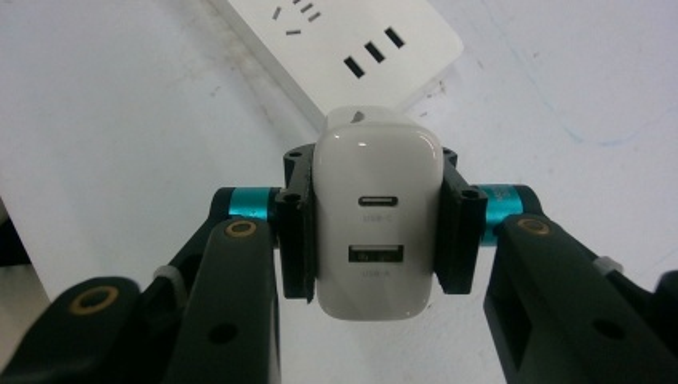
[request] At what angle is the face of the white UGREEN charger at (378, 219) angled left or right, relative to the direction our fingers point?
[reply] 2 deg left
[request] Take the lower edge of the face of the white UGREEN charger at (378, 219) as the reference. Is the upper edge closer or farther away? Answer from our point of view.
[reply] Closer
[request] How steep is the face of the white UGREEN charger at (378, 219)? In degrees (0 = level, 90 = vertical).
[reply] 25 deg
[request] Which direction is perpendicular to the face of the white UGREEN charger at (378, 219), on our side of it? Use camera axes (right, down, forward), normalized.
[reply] [-0.02, 0.26, -0.96]
